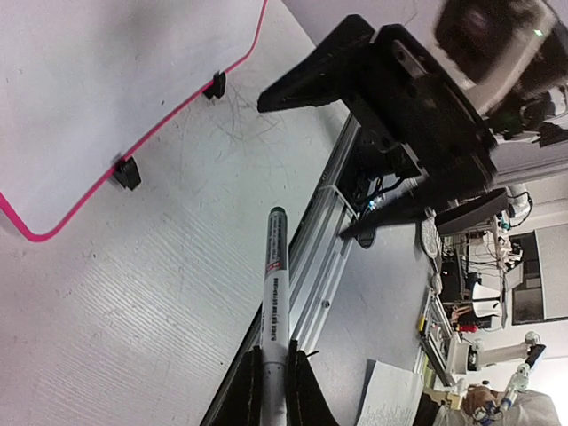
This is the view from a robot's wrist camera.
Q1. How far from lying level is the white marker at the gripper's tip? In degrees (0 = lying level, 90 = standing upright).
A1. 28°

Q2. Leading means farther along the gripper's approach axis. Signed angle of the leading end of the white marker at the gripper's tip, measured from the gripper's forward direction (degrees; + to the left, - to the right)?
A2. -2

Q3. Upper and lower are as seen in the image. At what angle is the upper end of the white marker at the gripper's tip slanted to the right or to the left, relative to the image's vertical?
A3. right by 2°

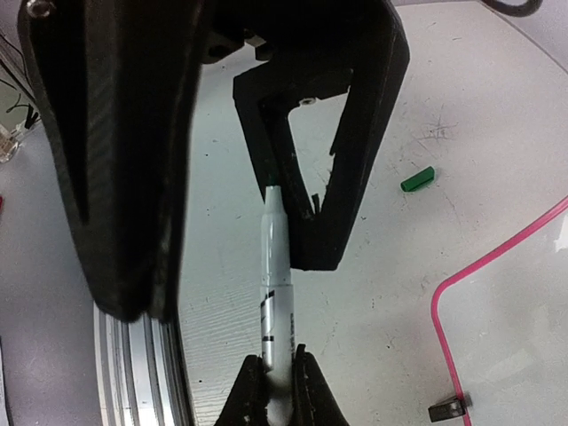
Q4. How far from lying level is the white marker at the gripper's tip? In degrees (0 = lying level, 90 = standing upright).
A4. 14°

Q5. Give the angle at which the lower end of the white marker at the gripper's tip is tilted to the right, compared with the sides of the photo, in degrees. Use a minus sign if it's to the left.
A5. 1

